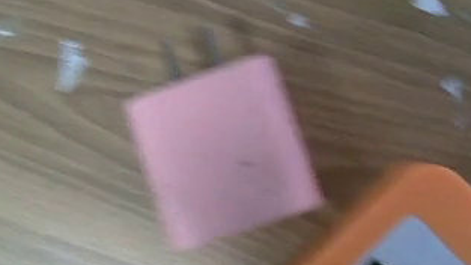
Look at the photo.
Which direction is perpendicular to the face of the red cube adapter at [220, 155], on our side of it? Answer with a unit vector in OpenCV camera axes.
[-0.15, -0.08, -0.99]
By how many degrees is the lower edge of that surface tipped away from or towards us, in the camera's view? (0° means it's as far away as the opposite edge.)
2 degrees towards us.
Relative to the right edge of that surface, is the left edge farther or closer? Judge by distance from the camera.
Farther.
